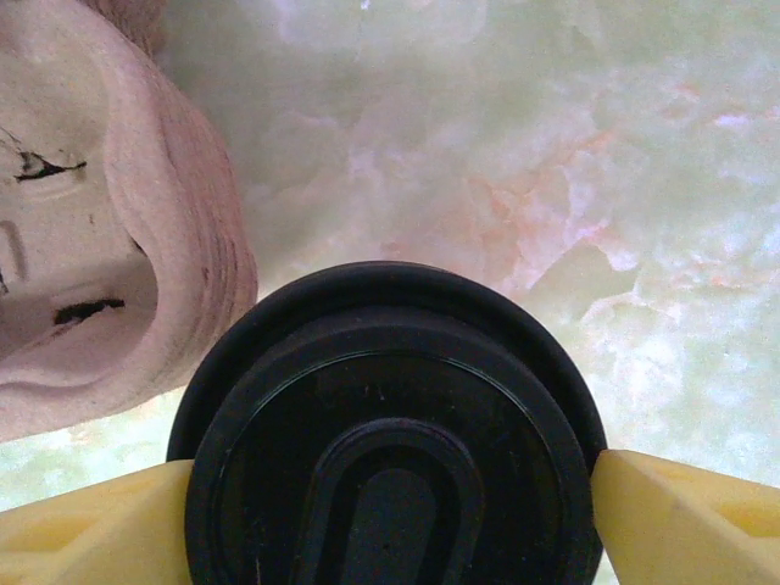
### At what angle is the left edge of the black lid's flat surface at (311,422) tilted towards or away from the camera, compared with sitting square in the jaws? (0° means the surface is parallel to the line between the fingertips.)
2 degrees towards the camera

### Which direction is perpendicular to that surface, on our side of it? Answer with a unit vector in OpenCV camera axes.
[0.02, 0.01, -1.00]

